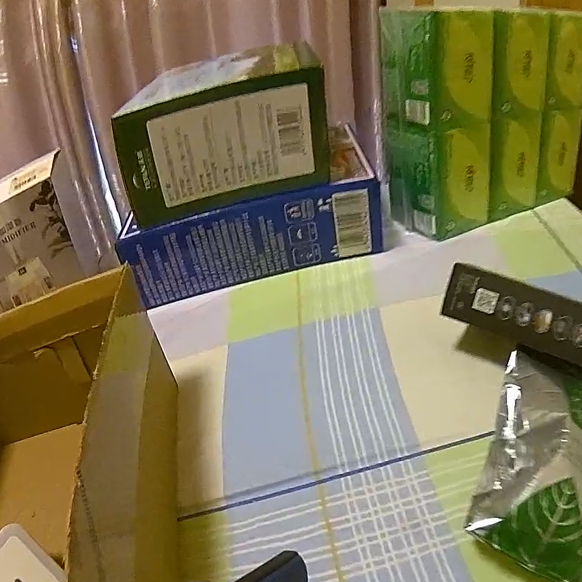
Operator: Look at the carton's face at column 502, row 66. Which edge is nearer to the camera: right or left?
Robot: Left
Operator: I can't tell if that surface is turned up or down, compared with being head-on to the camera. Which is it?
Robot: Down
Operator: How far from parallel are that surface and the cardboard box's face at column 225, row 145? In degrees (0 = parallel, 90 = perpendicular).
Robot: 20°
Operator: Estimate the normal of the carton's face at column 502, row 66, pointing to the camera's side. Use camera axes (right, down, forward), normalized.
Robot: x=0.40, y=0.39, z=-0.83
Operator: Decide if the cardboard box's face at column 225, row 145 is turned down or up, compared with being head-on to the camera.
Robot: Down
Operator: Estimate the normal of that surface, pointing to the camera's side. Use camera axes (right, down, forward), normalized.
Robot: x=0.09, y=0.54, z=-0.84
